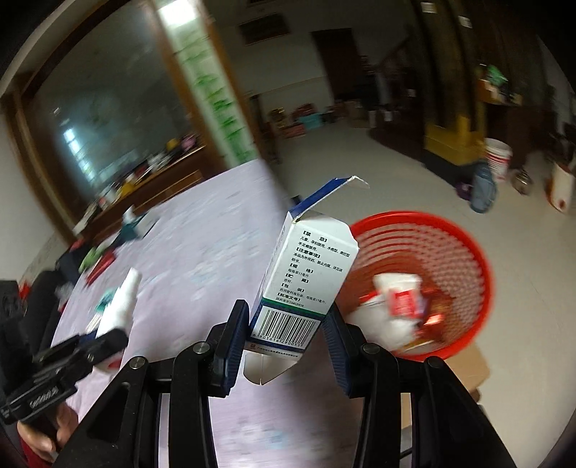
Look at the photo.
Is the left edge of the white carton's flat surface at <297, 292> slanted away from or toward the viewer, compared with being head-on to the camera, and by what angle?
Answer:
toward by 7°
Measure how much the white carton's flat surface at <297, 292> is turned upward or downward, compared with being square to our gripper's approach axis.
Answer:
down by 2°
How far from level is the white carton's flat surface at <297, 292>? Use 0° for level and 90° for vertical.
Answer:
69°
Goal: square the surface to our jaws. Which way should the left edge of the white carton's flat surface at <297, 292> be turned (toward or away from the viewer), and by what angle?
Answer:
turn it away from the viewer by 2°
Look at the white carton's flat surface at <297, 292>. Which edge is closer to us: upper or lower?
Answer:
upper
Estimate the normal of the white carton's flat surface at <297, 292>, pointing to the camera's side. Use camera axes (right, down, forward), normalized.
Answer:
(0.06, 0.23, -0.97)
